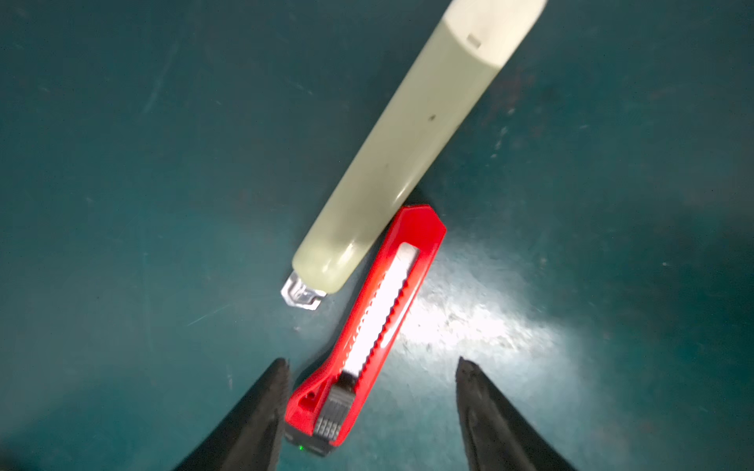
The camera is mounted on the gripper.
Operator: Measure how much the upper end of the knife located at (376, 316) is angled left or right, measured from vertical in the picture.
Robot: right by 27 deg
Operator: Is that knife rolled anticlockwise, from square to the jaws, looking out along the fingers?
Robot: nope
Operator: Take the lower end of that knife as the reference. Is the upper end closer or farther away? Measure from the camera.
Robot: closer
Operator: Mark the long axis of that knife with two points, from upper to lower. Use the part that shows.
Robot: (431, 207) and (305, 454)
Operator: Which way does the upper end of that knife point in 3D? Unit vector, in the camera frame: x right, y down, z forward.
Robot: [0.43, -0.86, -0.26]
